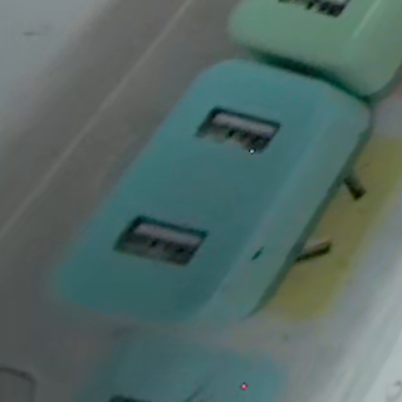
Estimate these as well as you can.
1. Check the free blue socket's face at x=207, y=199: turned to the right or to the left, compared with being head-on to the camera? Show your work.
Normal (right, down, forward): x=-0.22, y=-0.04, z=-0.97
Result: To the left.
